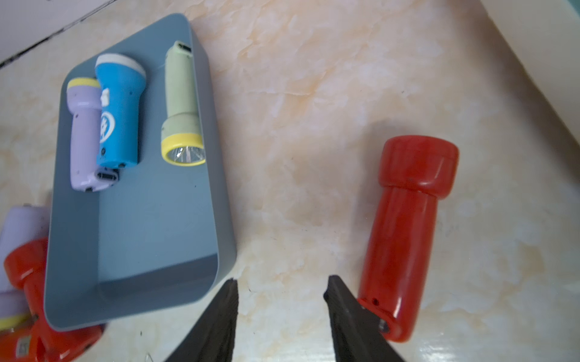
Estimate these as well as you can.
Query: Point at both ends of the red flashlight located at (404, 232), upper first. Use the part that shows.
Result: (426, 136) and (382, 336)
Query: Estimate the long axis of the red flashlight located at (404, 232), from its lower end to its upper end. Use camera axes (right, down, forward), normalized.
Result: [0.27, -0.96, 0.07]
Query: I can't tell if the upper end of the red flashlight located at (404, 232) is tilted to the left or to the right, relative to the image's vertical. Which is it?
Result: Right.
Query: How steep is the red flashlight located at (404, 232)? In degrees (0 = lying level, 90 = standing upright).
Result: 3 deg.
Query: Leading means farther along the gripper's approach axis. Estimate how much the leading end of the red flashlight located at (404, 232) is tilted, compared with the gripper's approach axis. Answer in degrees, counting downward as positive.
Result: -59
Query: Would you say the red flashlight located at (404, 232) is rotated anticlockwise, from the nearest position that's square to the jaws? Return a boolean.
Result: False
